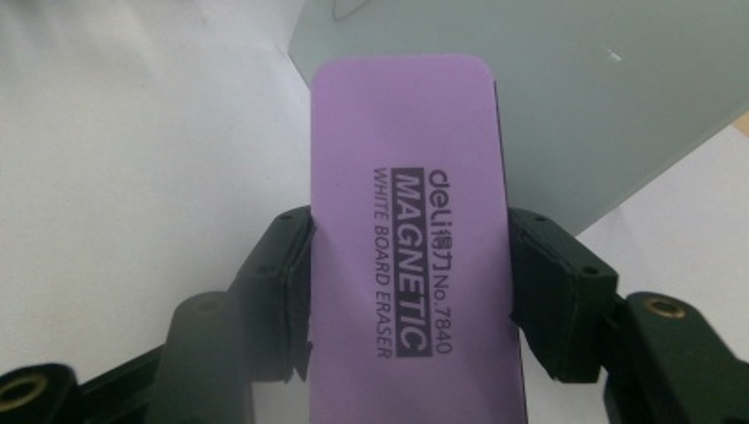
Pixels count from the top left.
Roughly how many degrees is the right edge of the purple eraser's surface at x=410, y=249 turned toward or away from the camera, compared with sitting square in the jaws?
Toward the camera by 2 deg.
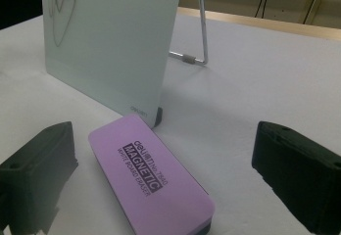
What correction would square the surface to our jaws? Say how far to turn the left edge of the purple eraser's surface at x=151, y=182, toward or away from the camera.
Turn it toward the camera by 6 deg.
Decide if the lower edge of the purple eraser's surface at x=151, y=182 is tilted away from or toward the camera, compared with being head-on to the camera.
Toward the camera.
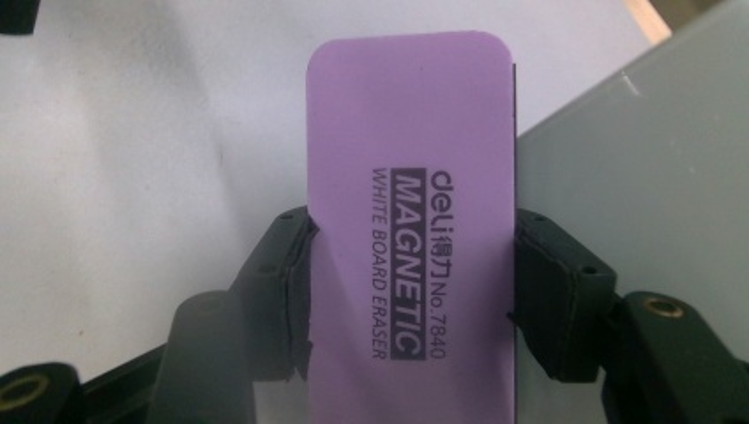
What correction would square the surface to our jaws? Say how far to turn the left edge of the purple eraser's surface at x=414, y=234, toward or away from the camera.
Turn it toward the camera by 7 deg.
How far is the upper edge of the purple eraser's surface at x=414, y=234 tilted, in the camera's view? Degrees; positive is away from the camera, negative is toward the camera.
0
